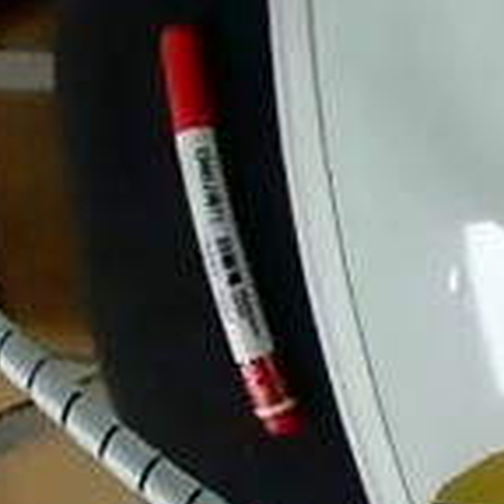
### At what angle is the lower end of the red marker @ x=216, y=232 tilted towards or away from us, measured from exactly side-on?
5 degrees towards

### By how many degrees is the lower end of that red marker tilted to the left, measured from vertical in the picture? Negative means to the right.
-15

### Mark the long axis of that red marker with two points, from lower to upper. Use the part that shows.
x=285, y=433 and x=176, y=24

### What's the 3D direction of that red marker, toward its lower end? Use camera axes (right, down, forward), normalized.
[0.28, 0.96, -0.05]

